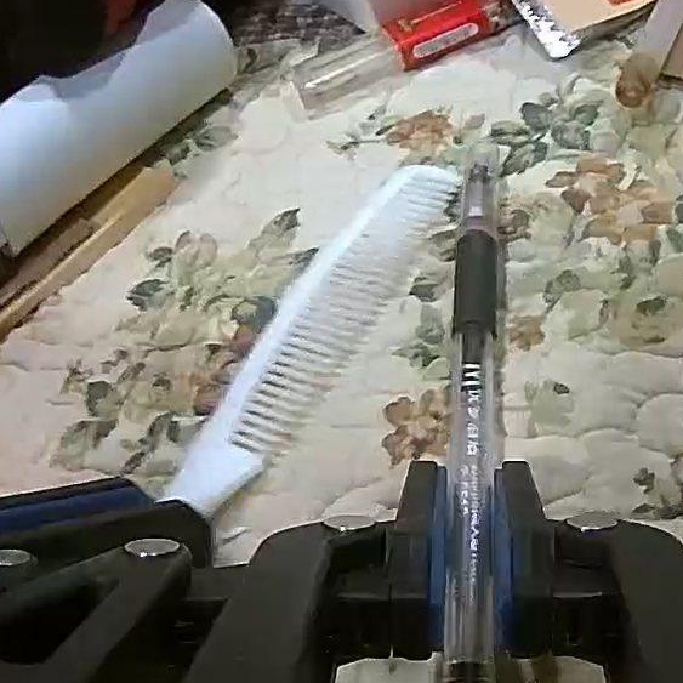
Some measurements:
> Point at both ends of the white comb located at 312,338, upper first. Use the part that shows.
441,161 and 187,515
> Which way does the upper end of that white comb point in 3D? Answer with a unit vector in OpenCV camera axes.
[0.51, -0.74, 0.44]
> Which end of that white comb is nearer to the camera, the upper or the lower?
The lower end
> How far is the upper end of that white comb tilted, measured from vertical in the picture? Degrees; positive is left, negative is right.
-36
